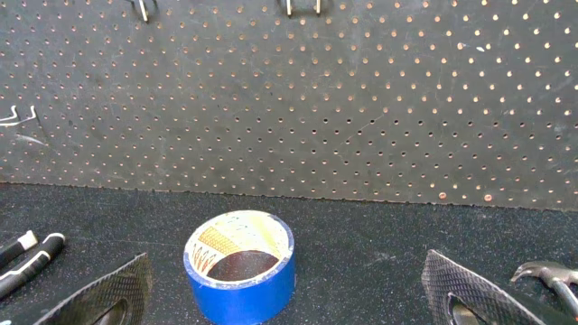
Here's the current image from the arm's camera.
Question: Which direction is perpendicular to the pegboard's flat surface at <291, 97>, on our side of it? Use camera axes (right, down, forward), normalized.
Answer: [-0.14, 0.42, -0.90]

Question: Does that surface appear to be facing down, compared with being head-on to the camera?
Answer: Yes

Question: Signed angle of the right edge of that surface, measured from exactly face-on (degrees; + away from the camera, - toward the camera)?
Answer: -8

